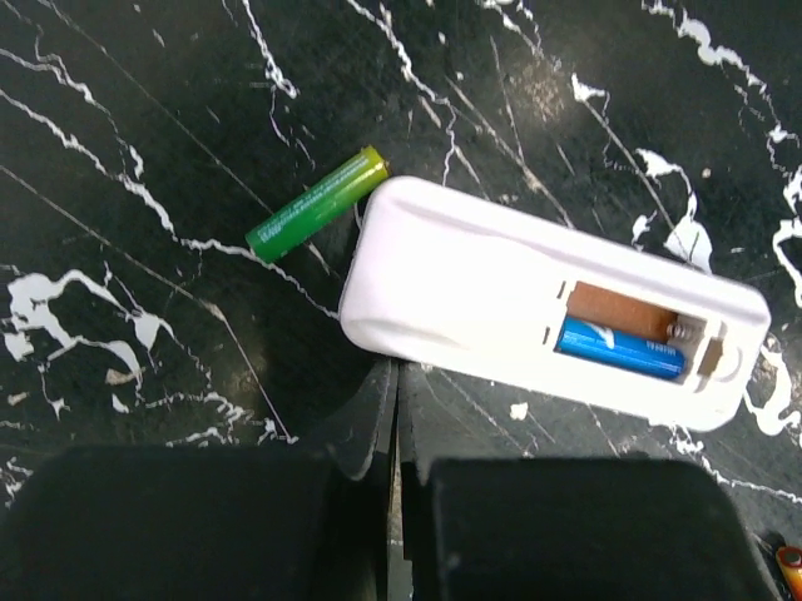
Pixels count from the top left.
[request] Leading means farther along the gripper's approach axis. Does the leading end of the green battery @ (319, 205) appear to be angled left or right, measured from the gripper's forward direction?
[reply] right
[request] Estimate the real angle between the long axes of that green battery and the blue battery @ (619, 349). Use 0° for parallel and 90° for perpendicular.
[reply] 53 degrees
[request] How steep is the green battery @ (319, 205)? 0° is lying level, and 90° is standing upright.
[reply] 7 degrees
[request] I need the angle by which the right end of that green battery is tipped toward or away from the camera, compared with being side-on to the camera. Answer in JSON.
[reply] {"direction": "toward", "degrees": 7}
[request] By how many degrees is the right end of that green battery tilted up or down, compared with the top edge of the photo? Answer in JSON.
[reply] {"direction": "up", "degrees": 36}
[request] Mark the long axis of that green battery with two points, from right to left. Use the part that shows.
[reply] (383, 158) and (254, 252)
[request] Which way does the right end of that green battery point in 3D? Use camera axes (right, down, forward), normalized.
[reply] x=0.82, y=-0.57, z=-0.10
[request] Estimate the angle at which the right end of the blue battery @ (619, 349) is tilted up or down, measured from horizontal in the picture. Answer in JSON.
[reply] {"direction": "down", "degrees": 17}
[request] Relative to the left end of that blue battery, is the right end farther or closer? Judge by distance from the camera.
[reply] farther
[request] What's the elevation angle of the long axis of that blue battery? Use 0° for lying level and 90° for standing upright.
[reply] 4 degrees
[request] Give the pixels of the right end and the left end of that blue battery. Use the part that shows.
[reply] (683, 369) and (560, 331)
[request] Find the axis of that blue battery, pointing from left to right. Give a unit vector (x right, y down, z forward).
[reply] x=0.95, y=0.28, z=0.12
